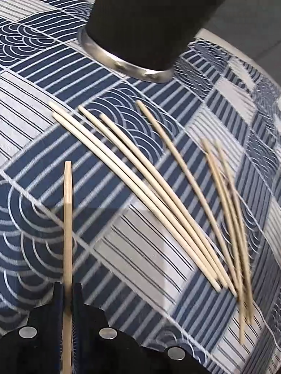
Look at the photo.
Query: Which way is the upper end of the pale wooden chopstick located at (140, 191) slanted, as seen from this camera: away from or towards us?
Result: towards us
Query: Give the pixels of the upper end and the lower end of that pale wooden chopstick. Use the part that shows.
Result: (48, 104) and (218, 291)
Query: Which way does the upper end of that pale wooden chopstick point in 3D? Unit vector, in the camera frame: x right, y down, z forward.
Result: (-0.67, -0.73, -0.10)
